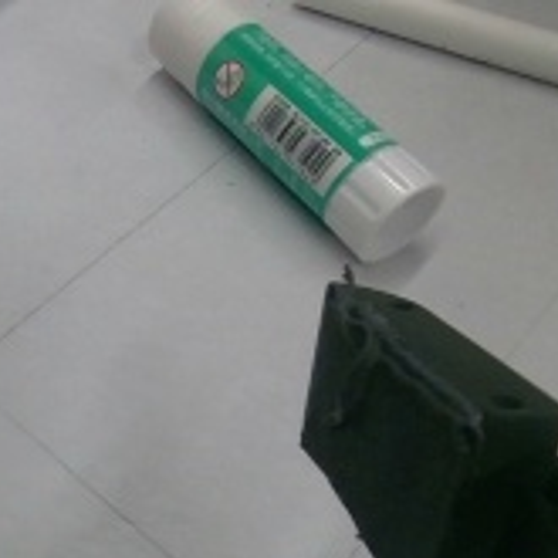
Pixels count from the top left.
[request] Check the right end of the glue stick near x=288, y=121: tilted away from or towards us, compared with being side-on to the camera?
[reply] Towards us.
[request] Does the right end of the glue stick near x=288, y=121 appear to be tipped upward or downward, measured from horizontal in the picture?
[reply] Downward.
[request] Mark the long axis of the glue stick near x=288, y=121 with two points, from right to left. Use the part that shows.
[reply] x=420, y=229 and x=156, y=13
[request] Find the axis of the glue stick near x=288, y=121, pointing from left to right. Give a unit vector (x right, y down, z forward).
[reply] x=0.65, y=0.65, z=-0.41
